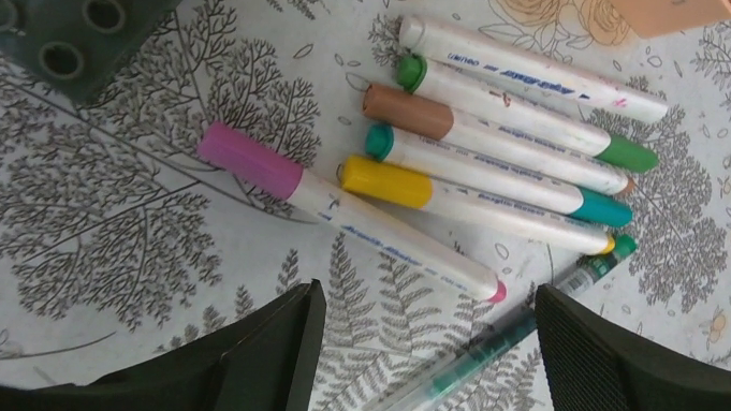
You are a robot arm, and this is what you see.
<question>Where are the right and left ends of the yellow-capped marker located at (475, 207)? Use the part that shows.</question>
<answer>(614, 245) and (342, 171)</answer>
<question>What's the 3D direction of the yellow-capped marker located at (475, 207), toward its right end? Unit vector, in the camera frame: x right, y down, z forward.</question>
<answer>[0.94, 0.23, 0.26]</answer>
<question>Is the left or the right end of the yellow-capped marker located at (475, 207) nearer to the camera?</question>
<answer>Left.</answer>
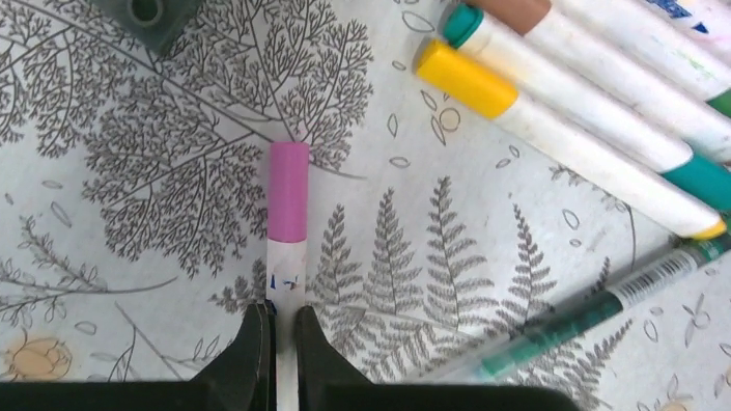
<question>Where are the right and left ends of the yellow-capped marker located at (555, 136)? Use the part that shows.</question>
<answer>(718, 237) and (422, 53)</answer>
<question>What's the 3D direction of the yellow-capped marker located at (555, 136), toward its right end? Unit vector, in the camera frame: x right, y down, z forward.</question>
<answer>[0.85, 0.46, 0.27]</answer>
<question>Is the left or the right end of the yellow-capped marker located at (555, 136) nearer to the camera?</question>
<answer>Left.</answer>
